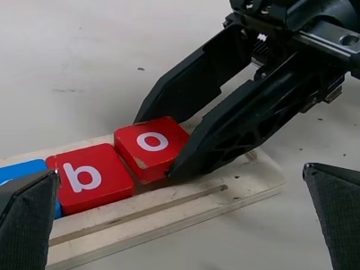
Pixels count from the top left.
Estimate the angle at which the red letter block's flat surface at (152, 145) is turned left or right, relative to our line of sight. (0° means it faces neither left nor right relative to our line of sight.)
6° right
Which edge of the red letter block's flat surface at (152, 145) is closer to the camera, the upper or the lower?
the lower edge
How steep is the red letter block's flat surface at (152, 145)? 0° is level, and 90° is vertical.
2°
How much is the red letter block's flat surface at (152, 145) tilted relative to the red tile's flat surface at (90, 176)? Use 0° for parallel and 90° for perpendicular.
1°
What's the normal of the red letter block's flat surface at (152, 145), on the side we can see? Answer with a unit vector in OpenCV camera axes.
[0.12, -0.77, -0.63]
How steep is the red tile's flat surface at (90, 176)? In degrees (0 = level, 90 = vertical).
1°
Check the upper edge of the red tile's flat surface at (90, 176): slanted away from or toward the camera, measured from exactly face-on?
away from the camera
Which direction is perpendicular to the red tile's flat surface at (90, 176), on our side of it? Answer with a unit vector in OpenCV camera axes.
[0.13, -0.77, -0.62]
